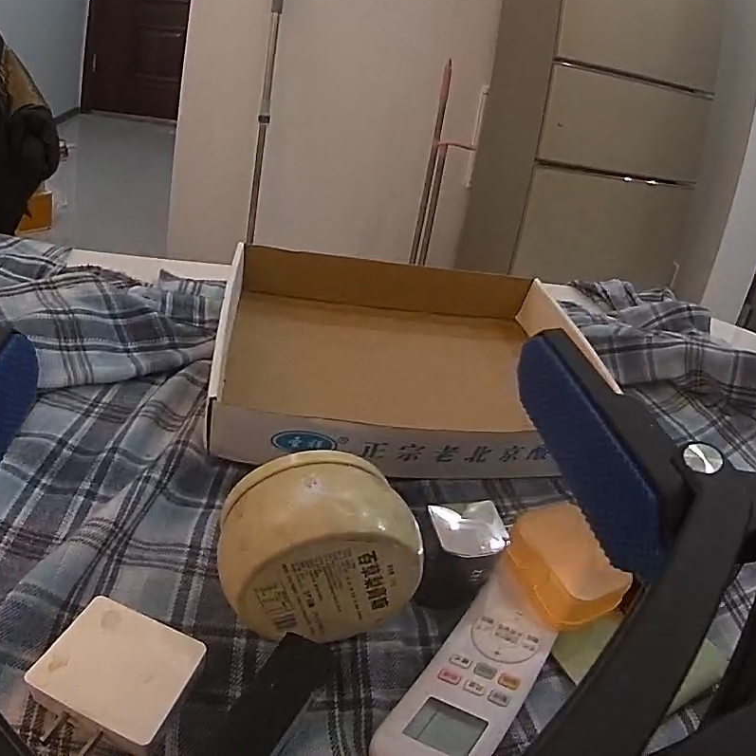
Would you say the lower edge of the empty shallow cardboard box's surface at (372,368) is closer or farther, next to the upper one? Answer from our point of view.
Closer
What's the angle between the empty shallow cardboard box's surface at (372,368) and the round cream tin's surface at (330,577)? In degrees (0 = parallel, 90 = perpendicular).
78°
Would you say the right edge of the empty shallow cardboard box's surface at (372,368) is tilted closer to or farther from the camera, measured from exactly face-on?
Farther
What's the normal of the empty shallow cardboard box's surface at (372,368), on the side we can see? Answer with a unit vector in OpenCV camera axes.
x=0.23, y=-0.77, z=-0.59
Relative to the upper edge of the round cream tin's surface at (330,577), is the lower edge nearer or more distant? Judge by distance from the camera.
More distant
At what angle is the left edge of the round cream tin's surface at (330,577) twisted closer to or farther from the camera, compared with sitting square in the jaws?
Closer by 8°
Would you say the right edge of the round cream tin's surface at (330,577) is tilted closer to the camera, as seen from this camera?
Nope
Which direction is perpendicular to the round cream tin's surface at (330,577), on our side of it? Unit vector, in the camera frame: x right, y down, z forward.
x=0.30, y=0.47, z=-0.83
